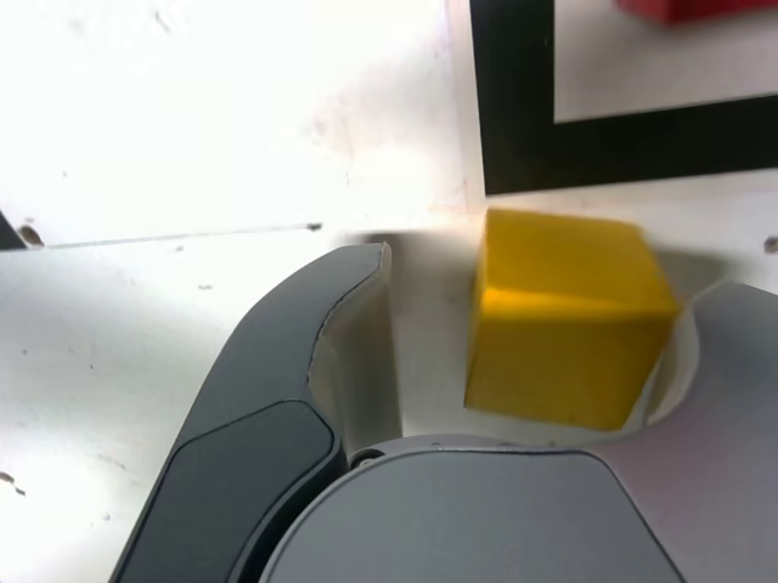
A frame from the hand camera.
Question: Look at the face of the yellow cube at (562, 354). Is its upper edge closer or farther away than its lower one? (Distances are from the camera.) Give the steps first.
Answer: Normal (right, down, forward): (-0.19, 0.57, -0.80)
Result: closer

